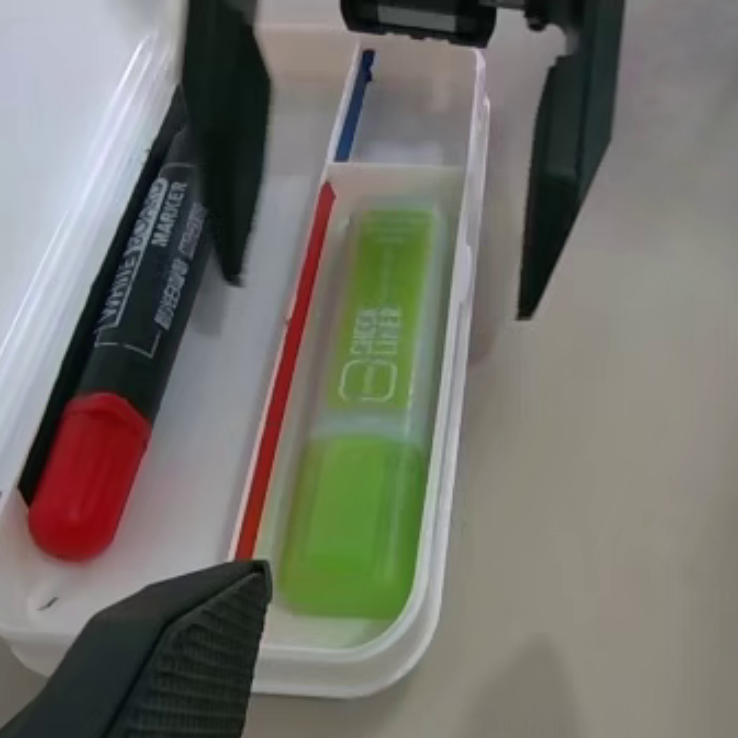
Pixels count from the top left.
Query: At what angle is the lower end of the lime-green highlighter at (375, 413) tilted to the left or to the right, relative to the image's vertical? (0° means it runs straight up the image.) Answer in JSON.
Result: {"direction": "left", "degrees": 8}
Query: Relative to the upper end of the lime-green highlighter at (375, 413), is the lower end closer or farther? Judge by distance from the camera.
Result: Closer
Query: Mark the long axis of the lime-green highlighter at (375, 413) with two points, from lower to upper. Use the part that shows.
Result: (345, 619) and (407, 197)
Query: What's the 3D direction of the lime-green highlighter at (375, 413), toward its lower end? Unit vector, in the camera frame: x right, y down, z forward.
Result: [-0.13, 0.77, -0.62]
